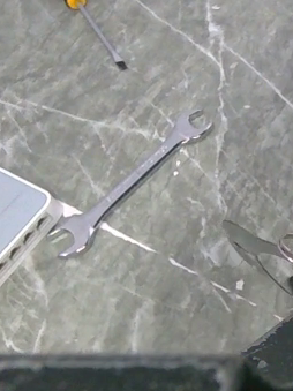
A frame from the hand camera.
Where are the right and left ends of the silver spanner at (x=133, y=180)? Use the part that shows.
(x=203, y=113) and (x=55, y=253)

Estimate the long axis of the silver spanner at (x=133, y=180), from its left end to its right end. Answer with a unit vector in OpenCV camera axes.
[0.67, -0.72, 0.18]

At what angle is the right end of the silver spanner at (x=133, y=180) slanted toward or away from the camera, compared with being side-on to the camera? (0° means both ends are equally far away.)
11 deg away

